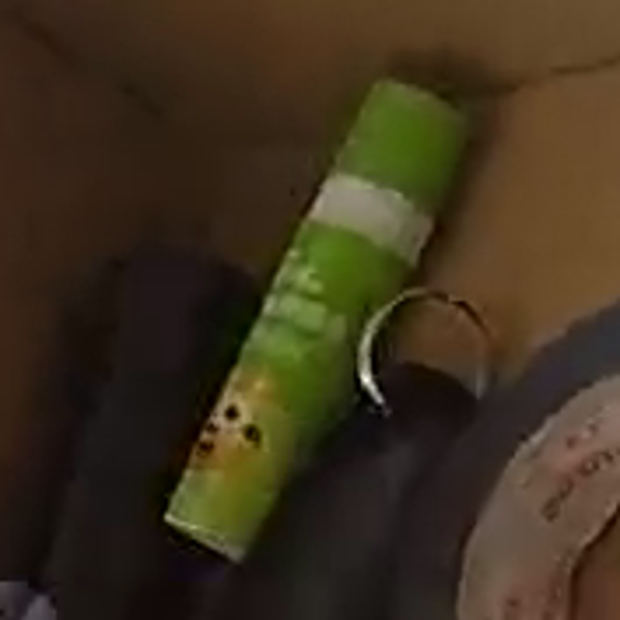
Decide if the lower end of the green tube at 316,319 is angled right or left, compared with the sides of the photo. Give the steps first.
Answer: Ends: lower 199,545; upper 432,92
Result: left
